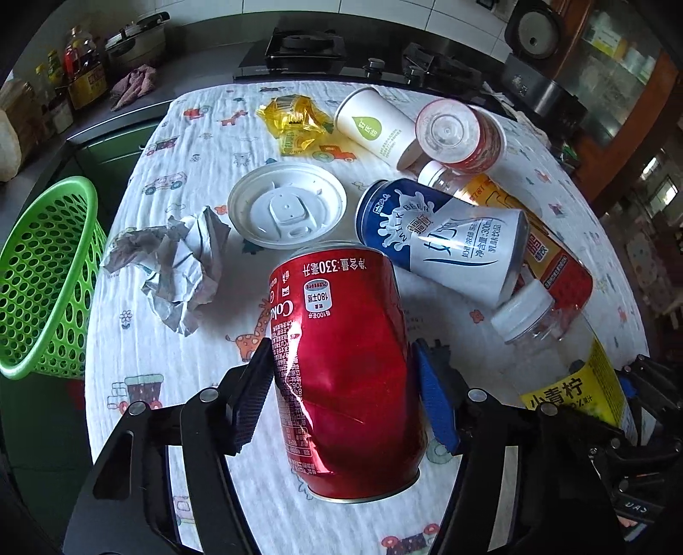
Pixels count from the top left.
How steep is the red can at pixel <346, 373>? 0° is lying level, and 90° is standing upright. 6 degrees.
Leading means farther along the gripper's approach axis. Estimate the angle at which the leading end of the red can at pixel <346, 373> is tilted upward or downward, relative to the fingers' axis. 54 degrees up.
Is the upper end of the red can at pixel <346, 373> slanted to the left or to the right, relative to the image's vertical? Left.
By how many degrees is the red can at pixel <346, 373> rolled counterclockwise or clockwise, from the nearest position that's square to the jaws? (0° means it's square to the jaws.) 12 degrees CCW.
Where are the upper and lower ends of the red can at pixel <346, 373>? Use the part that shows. <324, 241> and <370, 500>
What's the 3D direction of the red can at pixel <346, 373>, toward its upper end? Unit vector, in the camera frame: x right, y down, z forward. x=-0.16, y=-0.93, z=0.34
